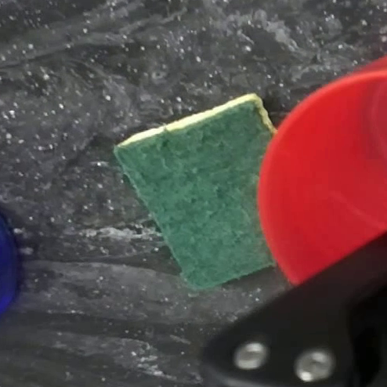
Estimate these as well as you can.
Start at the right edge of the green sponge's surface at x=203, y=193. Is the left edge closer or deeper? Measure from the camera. deeper
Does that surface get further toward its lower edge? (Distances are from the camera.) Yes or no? yes
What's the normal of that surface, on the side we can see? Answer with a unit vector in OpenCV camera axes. (-0.36, 0.45, -0.81)
